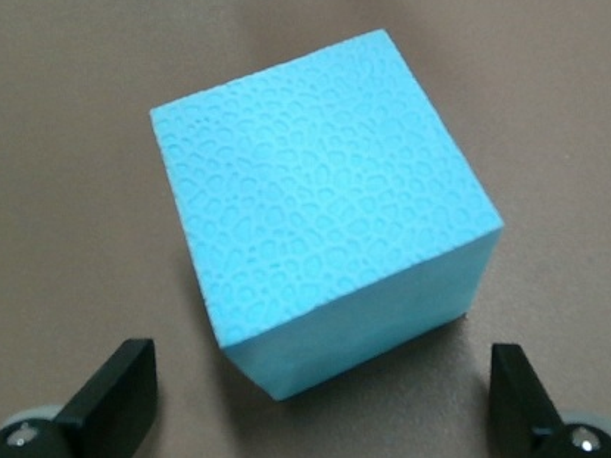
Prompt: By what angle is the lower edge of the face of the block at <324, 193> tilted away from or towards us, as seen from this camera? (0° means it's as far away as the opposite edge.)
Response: 26° towards

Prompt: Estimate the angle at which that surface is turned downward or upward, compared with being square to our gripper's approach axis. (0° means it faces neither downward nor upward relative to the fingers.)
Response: 38° up

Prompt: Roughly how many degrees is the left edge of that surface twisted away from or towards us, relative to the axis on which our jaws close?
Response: 0°

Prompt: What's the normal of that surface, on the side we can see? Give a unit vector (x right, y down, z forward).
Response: x=-0.09, y=-0.39, z=-0.92

